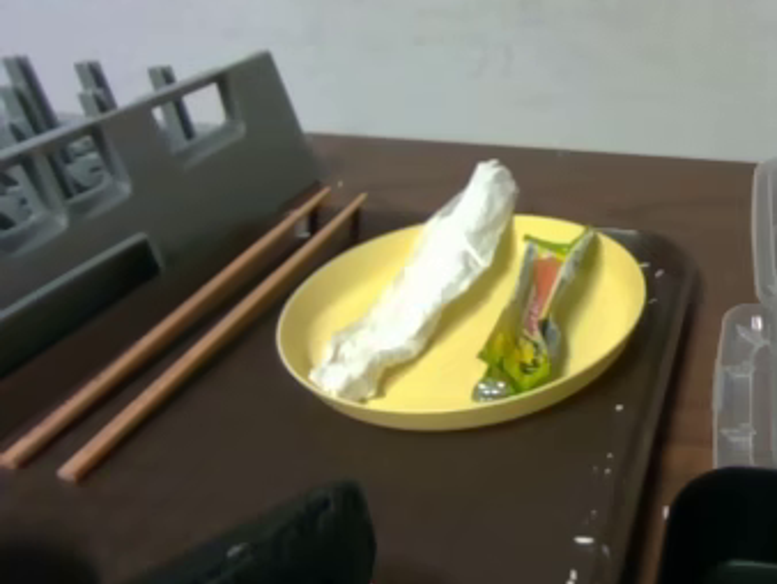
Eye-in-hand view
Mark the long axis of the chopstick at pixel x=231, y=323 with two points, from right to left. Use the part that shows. x=366, y=196 and x=64, y=480
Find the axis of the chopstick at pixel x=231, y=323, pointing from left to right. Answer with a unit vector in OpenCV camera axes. x=0.43, y=-0.57, z=0.69
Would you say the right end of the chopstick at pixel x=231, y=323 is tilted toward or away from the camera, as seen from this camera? away
